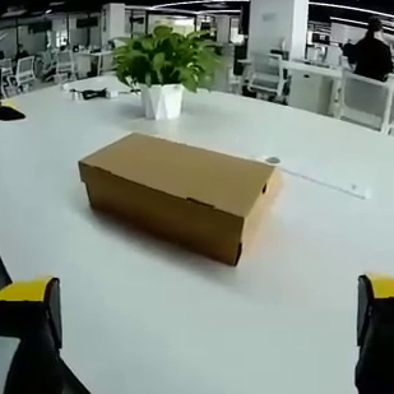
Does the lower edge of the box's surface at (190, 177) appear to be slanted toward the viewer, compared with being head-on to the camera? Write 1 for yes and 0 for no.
1

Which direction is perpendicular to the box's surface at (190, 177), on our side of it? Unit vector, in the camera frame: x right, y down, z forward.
(0.01, -0.82, -0.57)

